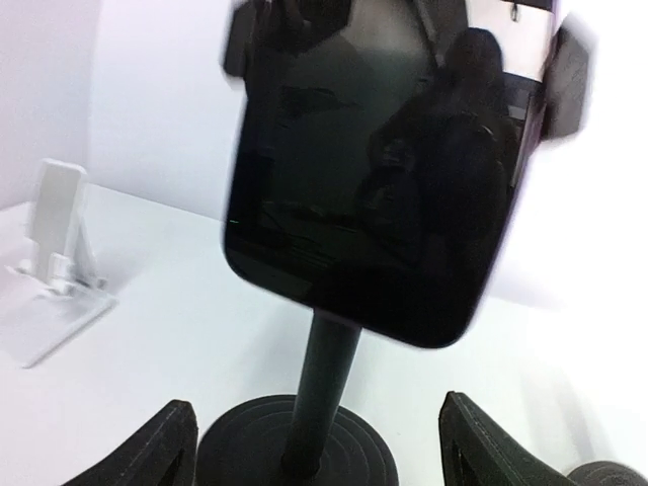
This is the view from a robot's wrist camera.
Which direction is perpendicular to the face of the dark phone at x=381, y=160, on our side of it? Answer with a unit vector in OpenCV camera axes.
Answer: [-0.35, 0.25, -0.90]
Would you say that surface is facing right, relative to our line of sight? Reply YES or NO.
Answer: NO
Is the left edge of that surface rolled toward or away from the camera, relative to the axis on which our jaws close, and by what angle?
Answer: 22° away.
